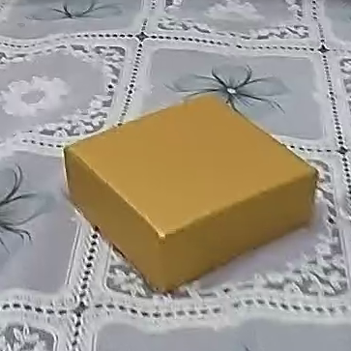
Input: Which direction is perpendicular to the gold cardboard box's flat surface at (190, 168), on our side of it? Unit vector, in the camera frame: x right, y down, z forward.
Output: (-0.01, -0.79, -0.61)
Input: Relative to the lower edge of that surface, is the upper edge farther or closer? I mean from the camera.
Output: farther
